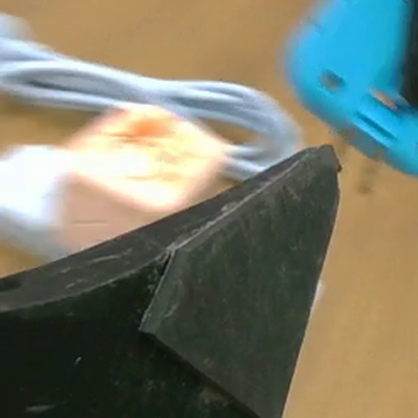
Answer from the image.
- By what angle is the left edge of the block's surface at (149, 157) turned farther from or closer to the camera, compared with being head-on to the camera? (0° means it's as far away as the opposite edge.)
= Closer to the camera by 9°
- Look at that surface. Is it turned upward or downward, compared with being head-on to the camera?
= Upward
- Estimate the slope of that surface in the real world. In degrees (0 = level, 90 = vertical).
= 1°
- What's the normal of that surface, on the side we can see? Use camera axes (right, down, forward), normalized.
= x=0.16, y=-0.62, z=-0.77
